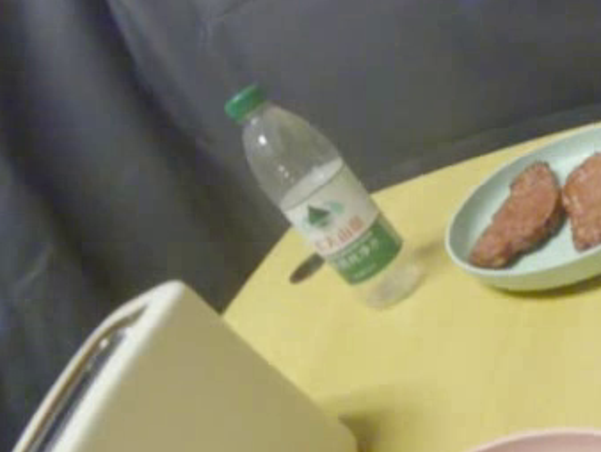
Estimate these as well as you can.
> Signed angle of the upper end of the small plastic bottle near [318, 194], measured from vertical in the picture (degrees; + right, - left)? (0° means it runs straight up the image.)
-38
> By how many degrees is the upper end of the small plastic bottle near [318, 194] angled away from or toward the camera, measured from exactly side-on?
Toward by 3°
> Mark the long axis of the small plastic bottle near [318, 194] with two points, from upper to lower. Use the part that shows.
[241, 90] and [402, 297]
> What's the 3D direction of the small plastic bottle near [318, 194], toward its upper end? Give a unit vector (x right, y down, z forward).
(-0.60, -0.79, -0.09)
